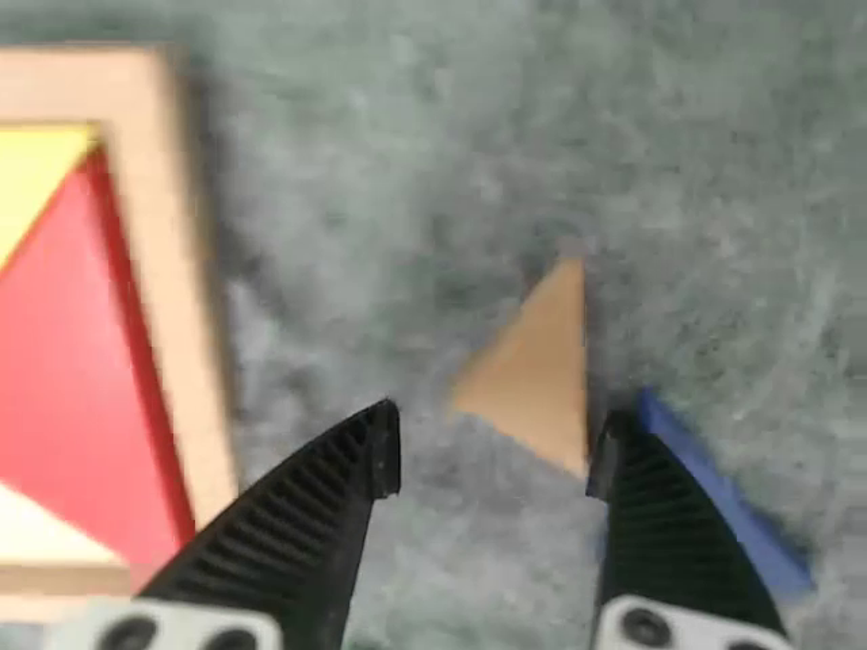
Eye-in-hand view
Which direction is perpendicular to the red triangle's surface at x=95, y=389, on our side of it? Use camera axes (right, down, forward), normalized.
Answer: x=-0.03, y=0.44, z=-0.90
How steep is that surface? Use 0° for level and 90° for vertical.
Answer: 1°
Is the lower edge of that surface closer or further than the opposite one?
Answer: Further
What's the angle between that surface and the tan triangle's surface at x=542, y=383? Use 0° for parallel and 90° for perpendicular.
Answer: 6°
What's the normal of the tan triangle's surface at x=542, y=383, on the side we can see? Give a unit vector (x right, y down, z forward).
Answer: x=-0.12, y=0.40, z=-0.91
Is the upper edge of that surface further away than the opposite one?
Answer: No
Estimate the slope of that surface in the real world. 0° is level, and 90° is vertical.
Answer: 5°
